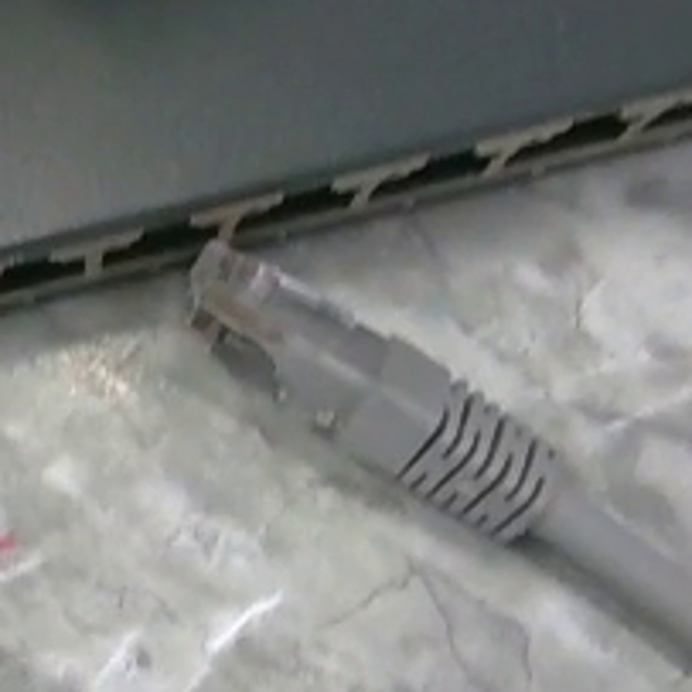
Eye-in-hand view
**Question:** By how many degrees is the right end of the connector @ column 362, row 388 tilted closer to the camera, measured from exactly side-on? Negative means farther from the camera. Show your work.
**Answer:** Ends: right column 539, row 516; left column 194, row 269
Axis, left to right (right, down, forward): x=0.80, y=0.60, z=0.01
Result: -2

